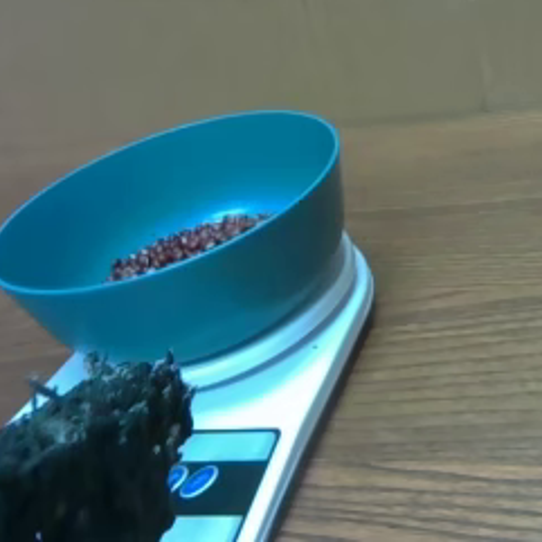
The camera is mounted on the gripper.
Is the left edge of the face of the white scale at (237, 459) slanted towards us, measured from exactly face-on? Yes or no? no
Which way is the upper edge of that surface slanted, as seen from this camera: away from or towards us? away
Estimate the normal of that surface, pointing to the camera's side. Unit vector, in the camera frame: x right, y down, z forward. x=-0.32, y=-0.75, z=-0.58
